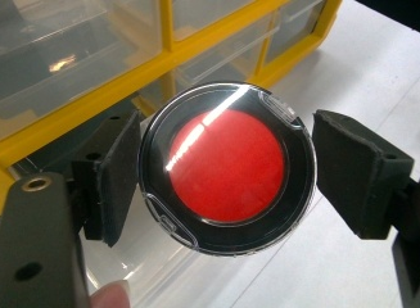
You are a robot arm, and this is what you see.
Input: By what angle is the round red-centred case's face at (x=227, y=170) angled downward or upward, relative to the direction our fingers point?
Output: 29 degrees upward
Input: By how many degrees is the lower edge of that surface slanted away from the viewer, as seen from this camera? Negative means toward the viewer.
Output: -9
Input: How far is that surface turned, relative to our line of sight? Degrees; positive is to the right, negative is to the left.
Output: 5
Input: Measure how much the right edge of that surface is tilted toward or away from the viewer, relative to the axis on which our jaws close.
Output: 1 degree away from the viewer
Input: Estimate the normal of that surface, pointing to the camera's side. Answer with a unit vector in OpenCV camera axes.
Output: x=0.03, y=-0.20, z=-0.98
